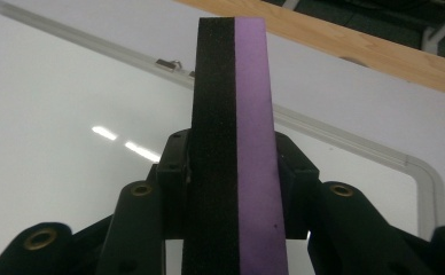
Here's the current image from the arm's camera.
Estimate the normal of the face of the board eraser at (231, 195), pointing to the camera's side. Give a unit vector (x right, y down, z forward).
(0.06, -0.47, -0.88)
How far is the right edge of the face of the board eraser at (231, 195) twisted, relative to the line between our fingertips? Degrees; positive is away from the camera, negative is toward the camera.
-1
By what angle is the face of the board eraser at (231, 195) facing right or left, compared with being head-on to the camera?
6° right
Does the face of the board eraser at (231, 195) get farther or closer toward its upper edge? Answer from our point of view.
farther
